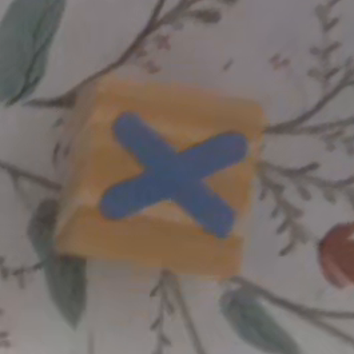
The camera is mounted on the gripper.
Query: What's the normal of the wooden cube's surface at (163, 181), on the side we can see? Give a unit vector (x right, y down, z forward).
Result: (0.39, -0.08, -0.92)
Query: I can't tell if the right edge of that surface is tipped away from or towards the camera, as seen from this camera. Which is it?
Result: Away from the camera
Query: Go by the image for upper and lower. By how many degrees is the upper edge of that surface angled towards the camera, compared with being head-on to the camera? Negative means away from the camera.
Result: -5
